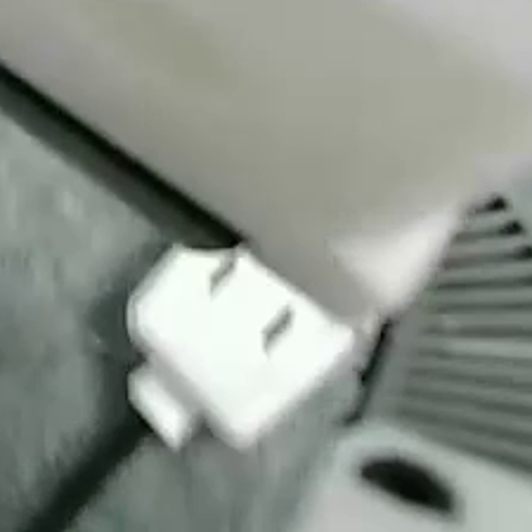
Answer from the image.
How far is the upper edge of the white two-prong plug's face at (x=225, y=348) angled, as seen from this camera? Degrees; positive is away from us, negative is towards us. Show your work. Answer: Normal (right, down, forward): x=0.00, y=-0.19, z=-0.98
Result: 7
